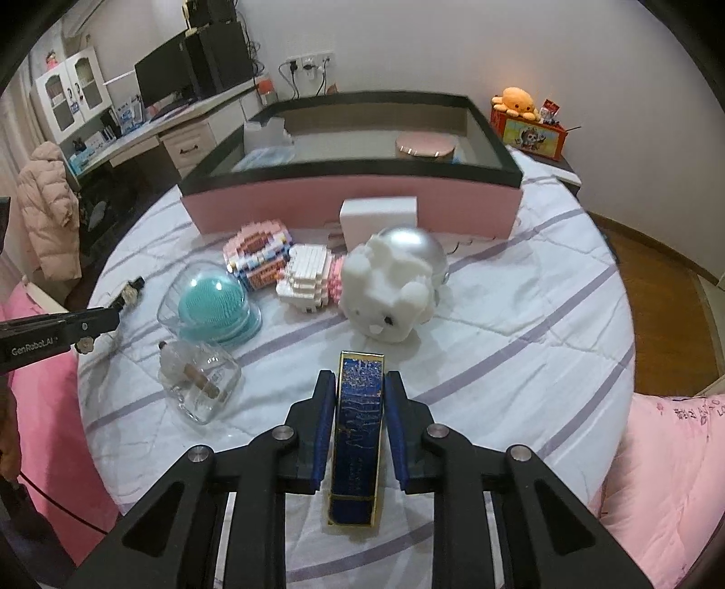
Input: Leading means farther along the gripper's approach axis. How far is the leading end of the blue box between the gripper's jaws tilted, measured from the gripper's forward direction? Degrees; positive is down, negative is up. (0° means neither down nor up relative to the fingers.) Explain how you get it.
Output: Ends: upper (362, 352); lower (353, 525)
Axis, lower to upper (right, down, forward): x=0.05, y=-0.87, z=0.49
Fingers: x=-0.02, y=-0.20, z=0.98
Result: -49
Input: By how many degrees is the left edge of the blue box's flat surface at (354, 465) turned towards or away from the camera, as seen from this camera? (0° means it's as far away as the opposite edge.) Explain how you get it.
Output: Normal (right, down, forward): x=0.00, y=-0.48, z=-0.88
Result: Away from the camera by 2°
